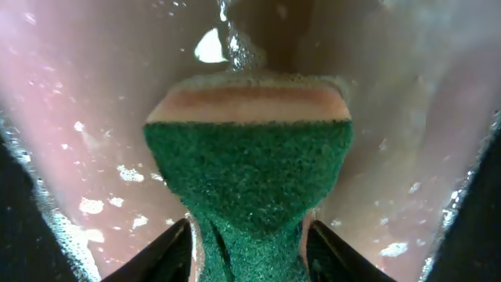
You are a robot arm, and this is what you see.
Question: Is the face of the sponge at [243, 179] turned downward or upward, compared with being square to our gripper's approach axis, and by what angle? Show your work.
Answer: Normal (right, down, forward): (-0.01, 0.43, -0.90)
Fingers: (0.00, -0.42, 0.91)
Result: Downward by 1°.

